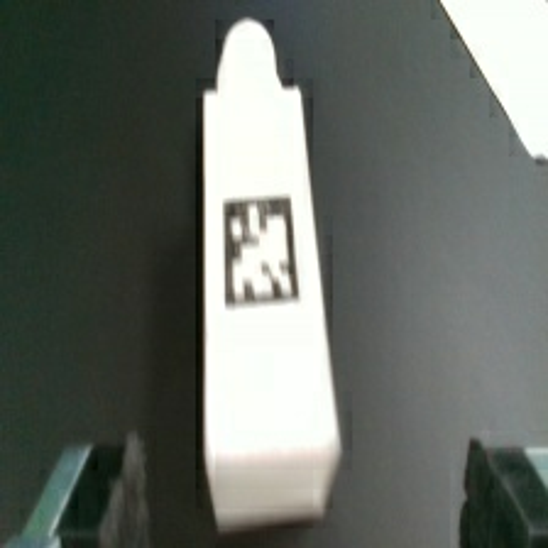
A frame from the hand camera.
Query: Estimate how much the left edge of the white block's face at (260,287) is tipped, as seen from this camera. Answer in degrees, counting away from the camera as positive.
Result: 0
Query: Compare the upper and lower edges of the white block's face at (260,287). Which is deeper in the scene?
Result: the upper edge
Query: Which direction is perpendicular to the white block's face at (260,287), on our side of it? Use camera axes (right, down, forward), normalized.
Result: x=0.03, y=-0.54, z=-0.84
